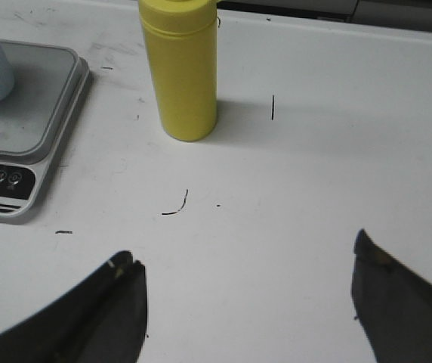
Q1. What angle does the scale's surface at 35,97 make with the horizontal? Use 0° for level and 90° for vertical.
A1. 2 deg.

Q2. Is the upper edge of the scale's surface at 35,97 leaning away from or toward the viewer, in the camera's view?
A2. Away.

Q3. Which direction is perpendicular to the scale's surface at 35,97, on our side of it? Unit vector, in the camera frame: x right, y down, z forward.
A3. [0.02, -0.47, -0.88]

